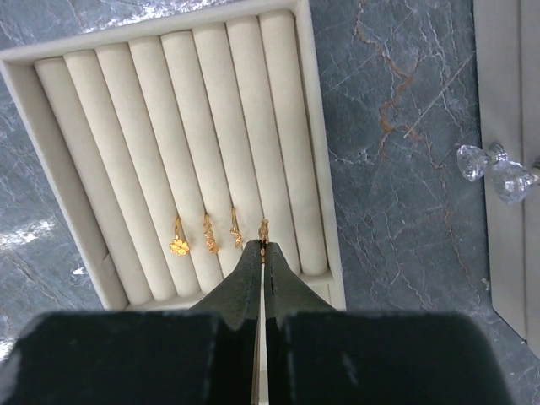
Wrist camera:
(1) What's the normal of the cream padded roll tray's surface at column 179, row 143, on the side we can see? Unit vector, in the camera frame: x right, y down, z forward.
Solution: (0.03, 0.35, -0.94)
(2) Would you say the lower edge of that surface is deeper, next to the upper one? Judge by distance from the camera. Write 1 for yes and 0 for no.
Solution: 1
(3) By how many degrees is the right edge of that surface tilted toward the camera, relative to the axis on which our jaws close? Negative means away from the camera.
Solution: -1
